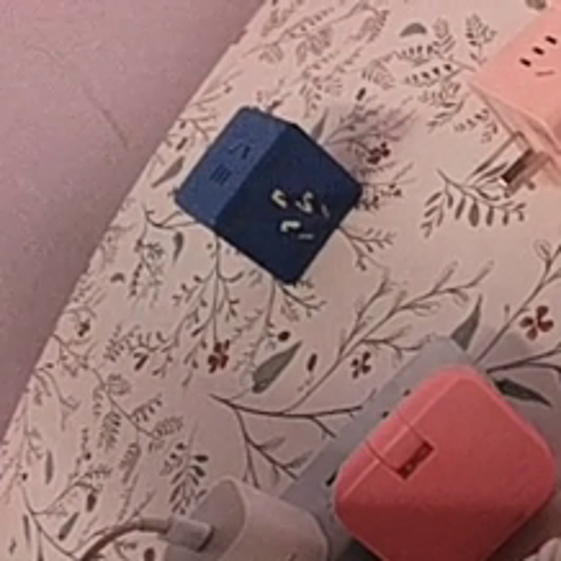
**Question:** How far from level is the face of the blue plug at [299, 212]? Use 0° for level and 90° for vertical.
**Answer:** 90 degrees.

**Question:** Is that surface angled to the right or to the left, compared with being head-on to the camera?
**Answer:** To the right.

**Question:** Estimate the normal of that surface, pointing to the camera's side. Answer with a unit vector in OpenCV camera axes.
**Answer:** x=0.44, y=0.31, z=-0.84

